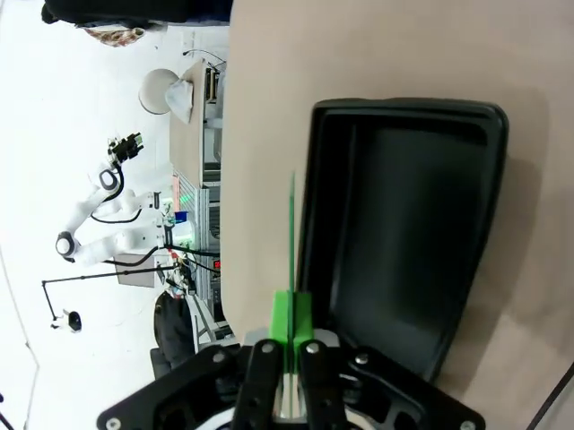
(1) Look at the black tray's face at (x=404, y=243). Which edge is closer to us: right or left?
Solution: right
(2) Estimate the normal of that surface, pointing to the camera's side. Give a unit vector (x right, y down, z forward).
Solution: [-0.89, 0.05, -0.45]
